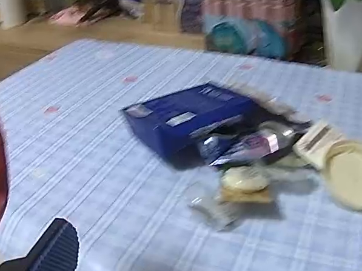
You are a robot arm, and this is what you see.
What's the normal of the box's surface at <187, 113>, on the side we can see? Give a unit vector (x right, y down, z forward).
[-0.13, -0.88, -0.45]

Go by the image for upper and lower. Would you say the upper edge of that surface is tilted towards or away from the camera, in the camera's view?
Away from the camera

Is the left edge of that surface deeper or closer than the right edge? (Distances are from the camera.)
Deeper

